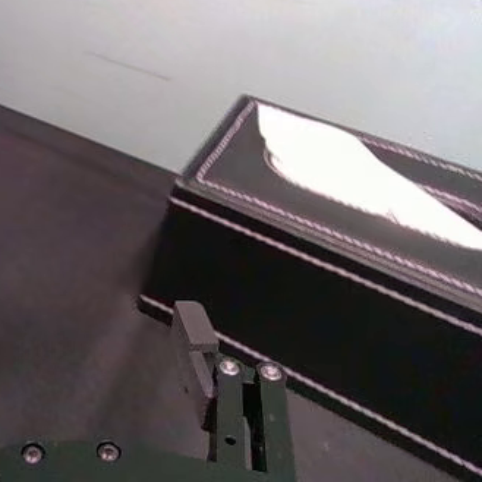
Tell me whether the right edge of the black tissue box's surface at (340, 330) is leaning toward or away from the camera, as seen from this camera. toward the camera
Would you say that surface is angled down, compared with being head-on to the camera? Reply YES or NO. YES
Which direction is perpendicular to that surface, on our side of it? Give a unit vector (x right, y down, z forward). (-0.29, 0.56, -0.78)
